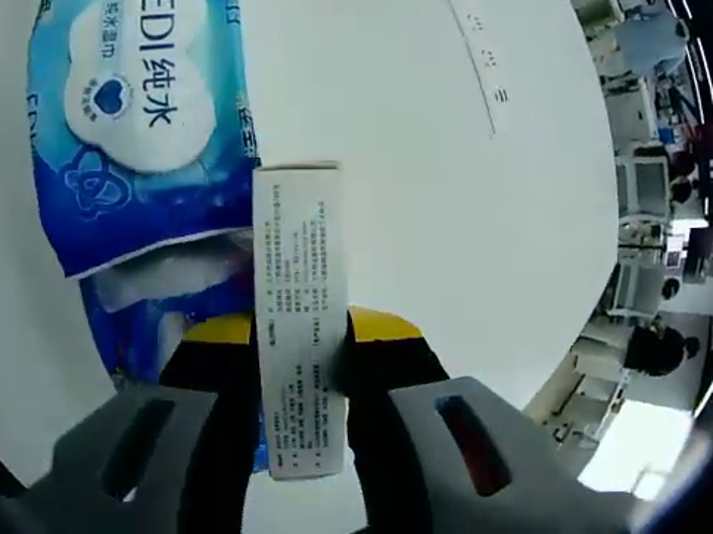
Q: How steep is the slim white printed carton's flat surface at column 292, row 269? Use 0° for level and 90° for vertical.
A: 15 deg
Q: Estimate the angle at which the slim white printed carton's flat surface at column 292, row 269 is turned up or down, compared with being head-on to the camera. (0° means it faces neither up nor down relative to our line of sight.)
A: Down by 8 deg
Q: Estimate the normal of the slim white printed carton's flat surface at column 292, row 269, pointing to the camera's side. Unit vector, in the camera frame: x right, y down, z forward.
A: (0.26, 0.13, -0.96)
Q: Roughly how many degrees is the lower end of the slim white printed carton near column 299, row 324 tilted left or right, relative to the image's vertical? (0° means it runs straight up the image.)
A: Right by 1 deg
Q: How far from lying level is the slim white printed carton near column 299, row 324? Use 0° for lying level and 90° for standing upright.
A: 6 deg
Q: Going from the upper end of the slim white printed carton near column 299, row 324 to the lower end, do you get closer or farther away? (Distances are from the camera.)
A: Farther away
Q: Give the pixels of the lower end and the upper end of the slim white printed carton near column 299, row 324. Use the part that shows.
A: column 301, row 480 and column 297, row 162
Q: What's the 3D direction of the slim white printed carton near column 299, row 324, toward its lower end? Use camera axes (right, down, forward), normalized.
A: (0.02, 0.99, 0.11)
